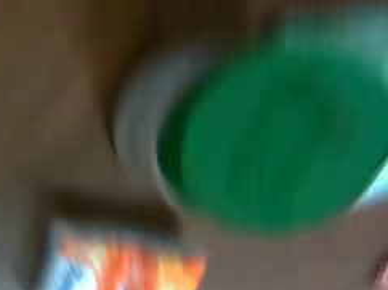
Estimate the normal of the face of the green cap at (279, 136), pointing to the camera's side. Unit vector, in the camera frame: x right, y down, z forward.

x=0.34, y=0.17, z=-0.92

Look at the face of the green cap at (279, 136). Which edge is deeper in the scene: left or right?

Right

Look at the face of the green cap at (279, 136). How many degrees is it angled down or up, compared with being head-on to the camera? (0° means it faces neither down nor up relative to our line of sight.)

11 degrees down

